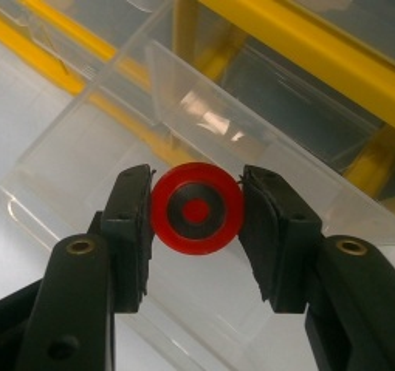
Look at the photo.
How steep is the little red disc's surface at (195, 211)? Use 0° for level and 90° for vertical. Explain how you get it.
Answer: Normal (right, down, forward): (0.06, 0.07, -1.00)
Up: (0.08, -0.22, -0.97)
Result: 17 degrees.
